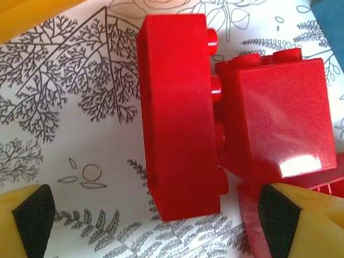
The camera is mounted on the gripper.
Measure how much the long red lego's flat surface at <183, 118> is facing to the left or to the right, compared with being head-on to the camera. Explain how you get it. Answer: Normal (right, down, forward): x=0.21, y=0.11, z=-0.97
Result: 15° to the right
